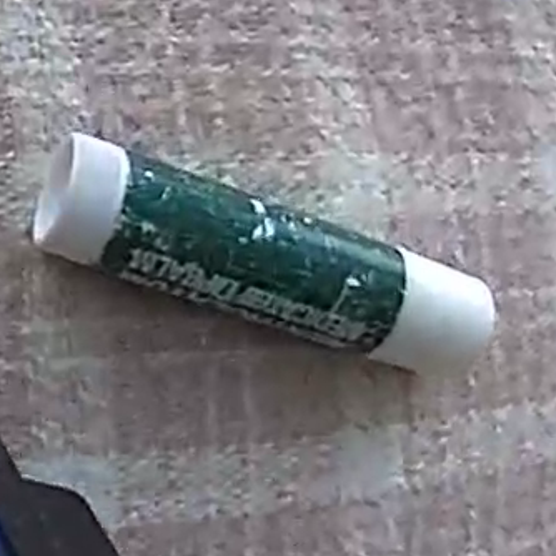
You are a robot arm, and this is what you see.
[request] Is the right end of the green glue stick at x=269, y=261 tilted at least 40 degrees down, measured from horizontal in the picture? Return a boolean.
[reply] False
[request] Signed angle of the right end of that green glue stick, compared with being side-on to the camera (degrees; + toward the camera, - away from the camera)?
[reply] -27
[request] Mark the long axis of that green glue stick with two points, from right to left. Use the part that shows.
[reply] x=488, y=343 and x=45, y=181
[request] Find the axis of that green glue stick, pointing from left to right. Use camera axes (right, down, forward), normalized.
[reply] (0.85, 0.30, 0.44)
